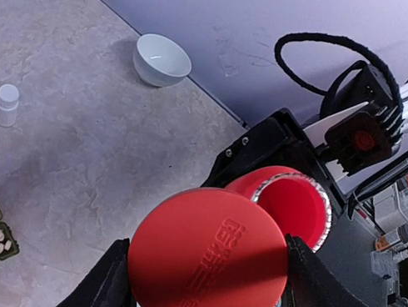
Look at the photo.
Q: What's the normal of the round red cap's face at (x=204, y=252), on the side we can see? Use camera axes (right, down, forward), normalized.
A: [0.02, -0.04, -1.00]
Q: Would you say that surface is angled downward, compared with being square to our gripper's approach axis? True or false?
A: False
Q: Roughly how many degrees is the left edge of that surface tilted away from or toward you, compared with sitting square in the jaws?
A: Toward by 1 deg
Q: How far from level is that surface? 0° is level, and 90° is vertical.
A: 45 deg
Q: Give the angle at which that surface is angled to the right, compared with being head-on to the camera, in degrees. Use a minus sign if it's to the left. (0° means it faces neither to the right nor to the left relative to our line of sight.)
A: 1
